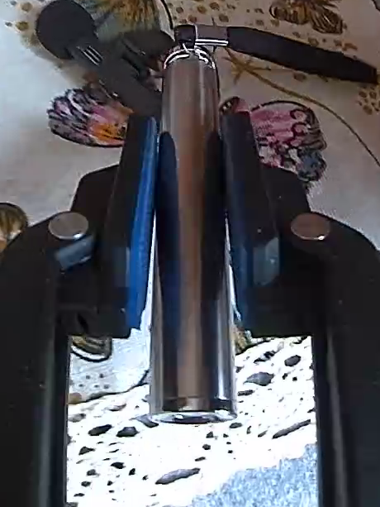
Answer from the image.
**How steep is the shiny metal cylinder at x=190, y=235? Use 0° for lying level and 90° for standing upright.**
9 deg

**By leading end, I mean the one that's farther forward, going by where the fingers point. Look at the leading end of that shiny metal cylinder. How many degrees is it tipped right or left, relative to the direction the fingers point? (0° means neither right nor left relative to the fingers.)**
0 deg

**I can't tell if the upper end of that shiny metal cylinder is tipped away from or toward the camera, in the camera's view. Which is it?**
away

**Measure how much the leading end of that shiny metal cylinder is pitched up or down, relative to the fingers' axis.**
up by 22 deg

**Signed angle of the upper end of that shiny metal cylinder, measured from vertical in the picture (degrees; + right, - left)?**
0

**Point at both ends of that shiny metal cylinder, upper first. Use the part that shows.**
x=189, y=45 and x=190, y=421

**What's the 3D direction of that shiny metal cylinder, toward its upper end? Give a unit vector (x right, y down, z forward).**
(0.00, -0.91, 0.41)

